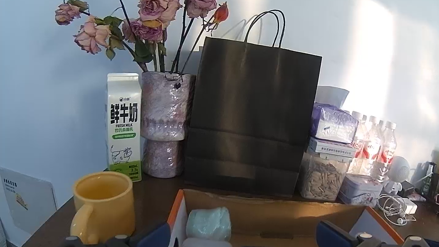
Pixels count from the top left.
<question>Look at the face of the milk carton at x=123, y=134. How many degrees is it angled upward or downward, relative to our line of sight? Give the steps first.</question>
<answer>Normal (right, down, forward): [0.55, 0.20, -0.81]
Result: down by 13°</answer>
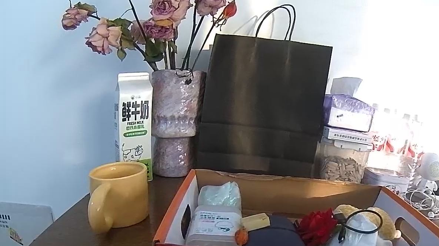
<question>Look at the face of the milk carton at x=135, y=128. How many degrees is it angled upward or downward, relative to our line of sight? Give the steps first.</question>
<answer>Normal (right, down, forward): [0.50, 0.11, -0.86]
Result: down by 6°</answer>
